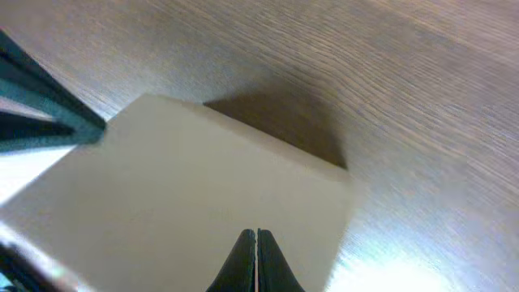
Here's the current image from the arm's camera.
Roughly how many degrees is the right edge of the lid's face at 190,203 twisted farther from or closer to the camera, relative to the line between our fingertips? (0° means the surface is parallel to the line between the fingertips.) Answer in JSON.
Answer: {"direction": "farther", "degrees": 6}
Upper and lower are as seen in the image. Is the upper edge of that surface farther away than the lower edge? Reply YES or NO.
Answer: YES
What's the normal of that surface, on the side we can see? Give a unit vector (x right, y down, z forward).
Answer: (0.10, -0.62, -0.78)
